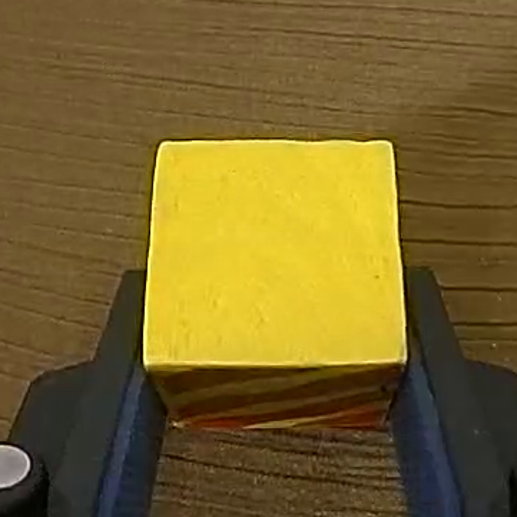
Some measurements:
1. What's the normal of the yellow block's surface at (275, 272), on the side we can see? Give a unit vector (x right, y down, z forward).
x=-0.09, y=-0.46, z=-0.88
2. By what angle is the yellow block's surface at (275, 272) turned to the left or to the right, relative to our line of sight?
To the left by 5 degrees
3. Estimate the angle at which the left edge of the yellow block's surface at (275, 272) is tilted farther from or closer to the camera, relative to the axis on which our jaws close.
Farther from the camera by 4 degrees
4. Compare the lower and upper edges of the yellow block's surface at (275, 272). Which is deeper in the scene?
The upper edge
